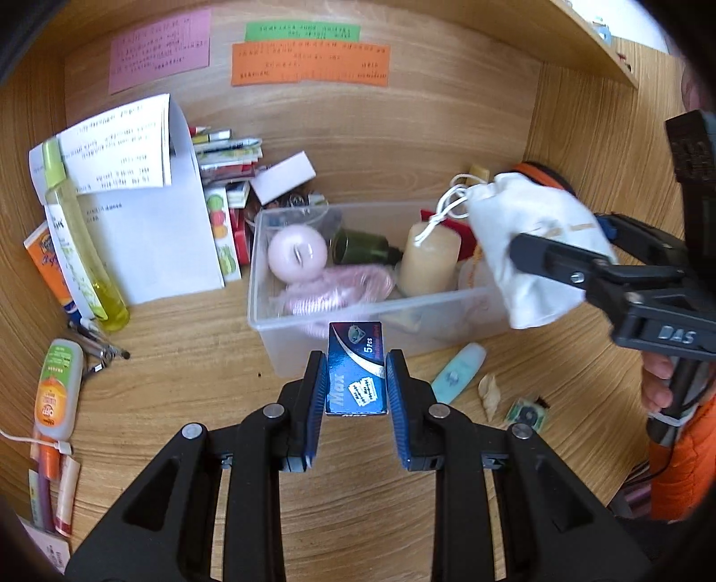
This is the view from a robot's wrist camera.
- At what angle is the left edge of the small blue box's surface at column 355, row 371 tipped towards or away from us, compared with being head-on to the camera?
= towards by 1 degree
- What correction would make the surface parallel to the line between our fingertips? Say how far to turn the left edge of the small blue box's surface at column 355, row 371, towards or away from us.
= turn it away from us by 1 degree
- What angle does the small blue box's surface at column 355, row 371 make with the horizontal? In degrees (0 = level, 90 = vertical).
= 12 degrees
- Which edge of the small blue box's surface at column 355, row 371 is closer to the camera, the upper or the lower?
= lower
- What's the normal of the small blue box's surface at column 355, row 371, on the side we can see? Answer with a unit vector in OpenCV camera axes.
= (0.02, -0.60, -0.80)
